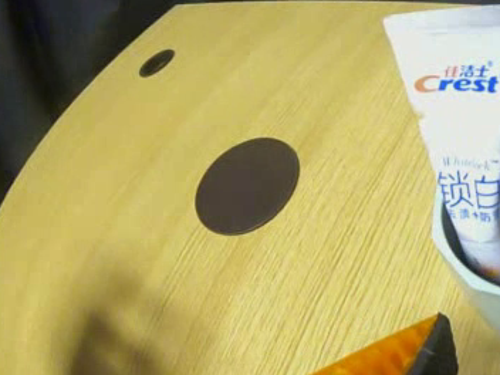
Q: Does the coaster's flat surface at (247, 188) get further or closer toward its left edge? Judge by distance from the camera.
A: further
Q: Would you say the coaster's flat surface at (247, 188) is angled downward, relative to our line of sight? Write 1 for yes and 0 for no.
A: 0
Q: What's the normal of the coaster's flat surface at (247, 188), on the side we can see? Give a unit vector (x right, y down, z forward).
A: x=-0.49, y=-0.57, z=-0.66
